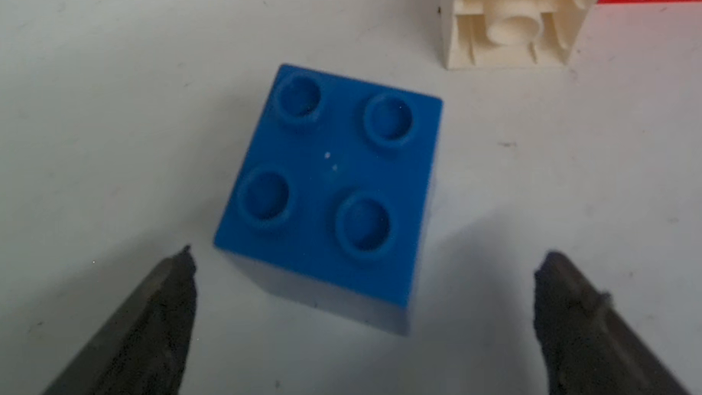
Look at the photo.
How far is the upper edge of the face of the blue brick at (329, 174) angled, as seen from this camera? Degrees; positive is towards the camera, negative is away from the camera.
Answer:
-16
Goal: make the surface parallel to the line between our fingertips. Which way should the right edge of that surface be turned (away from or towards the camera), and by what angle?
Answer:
turn it away from the camera by 4°
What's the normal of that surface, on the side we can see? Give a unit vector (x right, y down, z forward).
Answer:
x=-0.09, y=-0.24, z=-0.97
